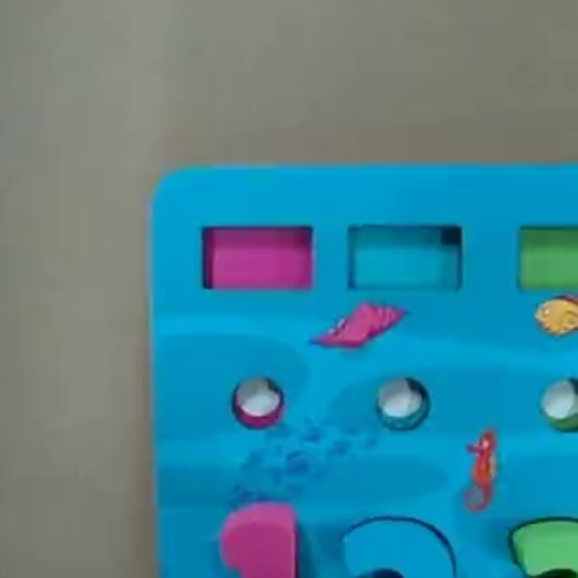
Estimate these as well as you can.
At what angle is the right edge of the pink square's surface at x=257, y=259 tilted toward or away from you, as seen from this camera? 7 degrees toward me
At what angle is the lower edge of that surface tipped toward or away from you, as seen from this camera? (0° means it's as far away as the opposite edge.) 5 degrees toward me
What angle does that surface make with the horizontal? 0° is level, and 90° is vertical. 1 degree
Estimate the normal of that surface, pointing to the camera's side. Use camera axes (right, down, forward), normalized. (-0.08, -0.04, -1.00)
